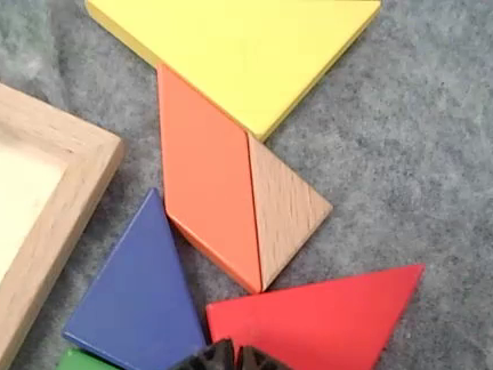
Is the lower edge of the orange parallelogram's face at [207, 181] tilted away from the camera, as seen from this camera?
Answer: No.
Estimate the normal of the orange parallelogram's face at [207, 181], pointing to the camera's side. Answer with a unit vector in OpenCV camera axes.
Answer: [0.16, -0.37, -0.91]
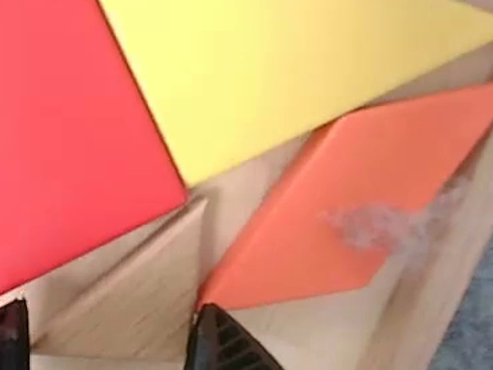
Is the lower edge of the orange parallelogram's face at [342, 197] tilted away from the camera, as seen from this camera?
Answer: Yes.
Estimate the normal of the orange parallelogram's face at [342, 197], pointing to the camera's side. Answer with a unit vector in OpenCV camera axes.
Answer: [0.29, 0.21, -0.94]
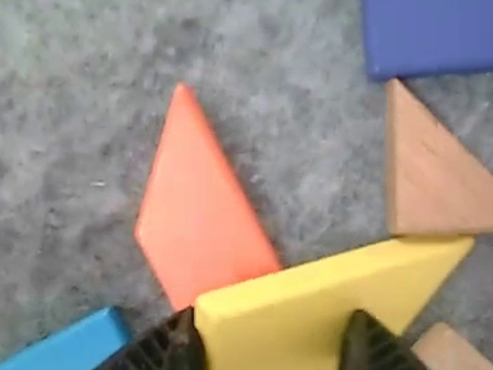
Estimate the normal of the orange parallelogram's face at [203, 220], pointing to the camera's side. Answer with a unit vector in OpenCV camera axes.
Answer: [-0.01, 0.04, -1.00]
